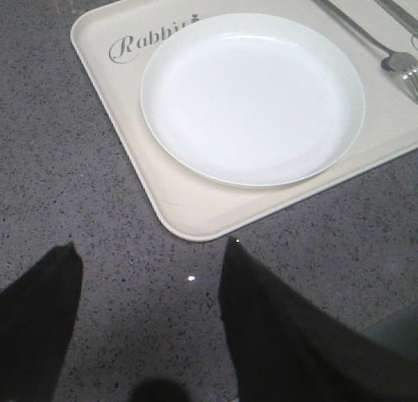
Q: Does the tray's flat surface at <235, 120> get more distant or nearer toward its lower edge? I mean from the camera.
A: nearer
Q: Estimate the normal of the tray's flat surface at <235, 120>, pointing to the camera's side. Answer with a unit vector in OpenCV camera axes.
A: (0.06, -0.43, -0.90)
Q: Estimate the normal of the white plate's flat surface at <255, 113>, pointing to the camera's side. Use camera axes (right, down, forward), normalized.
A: (0.07, -0.43, -0.90)
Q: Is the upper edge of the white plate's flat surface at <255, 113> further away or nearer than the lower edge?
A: further away
